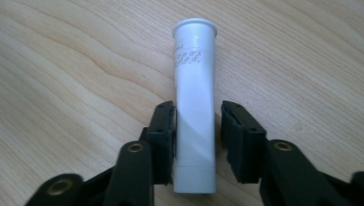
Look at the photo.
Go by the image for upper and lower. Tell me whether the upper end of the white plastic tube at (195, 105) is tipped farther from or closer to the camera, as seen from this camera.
Farther
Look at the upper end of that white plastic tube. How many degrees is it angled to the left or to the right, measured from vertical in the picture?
0 deg
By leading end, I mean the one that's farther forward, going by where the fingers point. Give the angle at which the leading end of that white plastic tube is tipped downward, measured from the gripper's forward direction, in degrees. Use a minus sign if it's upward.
-61
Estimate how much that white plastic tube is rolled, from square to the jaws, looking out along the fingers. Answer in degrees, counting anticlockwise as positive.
0
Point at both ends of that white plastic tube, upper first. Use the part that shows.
(194, 18) and (195, 193)
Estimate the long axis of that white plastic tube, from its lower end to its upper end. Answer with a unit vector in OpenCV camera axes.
x=0.01, y=-0.98, z=0.19
